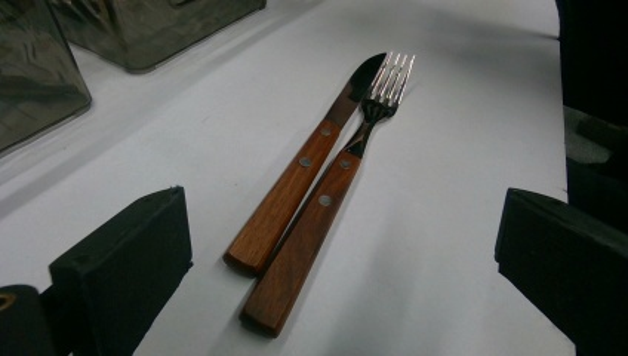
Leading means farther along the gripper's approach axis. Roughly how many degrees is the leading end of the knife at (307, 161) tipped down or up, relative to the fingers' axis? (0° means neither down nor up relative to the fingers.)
27° up
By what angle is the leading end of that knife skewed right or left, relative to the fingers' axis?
25° right
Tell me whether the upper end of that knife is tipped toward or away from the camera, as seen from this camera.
away
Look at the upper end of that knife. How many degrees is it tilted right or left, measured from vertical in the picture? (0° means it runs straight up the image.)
33° right
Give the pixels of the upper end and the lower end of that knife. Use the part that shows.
(380, 51) and (236, 269)
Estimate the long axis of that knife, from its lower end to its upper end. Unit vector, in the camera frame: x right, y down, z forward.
(0.39, -0.64, 0.66)
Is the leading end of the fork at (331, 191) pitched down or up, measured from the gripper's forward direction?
up
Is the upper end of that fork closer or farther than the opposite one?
farther
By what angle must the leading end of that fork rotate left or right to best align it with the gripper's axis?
turn it 26° left
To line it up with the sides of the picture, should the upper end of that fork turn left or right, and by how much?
turn it 29° left
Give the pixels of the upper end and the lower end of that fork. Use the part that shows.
(408, 54) and (253, 329)
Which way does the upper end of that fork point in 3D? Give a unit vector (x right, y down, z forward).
(0.40, -0.62, 0.67)
